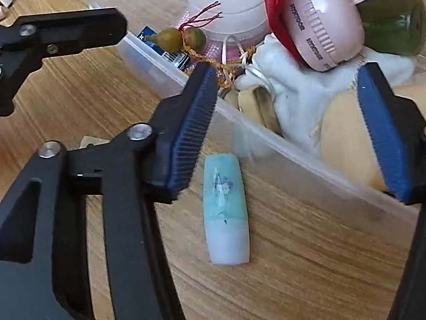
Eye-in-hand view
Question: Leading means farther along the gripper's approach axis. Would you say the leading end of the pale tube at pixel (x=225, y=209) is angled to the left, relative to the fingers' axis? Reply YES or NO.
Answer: YES

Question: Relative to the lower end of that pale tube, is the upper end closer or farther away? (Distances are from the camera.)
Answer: Farther away

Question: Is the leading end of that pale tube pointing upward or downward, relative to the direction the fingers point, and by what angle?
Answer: 24 degrees up

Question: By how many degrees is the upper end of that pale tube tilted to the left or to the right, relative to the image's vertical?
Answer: 5 degrees left

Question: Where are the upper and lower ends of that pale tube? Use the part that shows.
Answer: (x=221, y=153) and (x=230, y=265)

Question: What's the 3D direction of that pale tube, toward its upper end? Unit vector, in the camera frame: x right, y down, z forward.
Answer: x=-0.01, y=-0.93, z=0.37

